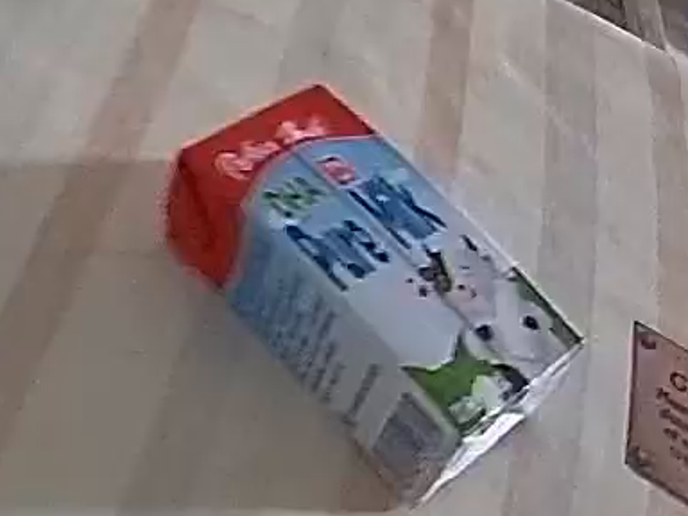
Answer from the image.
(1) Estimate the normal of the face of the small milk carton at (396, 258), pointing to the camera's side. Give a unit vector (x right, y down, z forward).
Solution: x=0.27, y=-0.64, z=-0.72
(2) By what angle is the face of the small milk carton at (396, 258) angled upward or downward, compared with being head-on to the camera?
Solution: upward by 42°
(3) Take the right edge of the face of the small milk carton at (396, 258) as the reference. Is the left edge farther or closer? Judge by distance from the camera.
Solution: closer
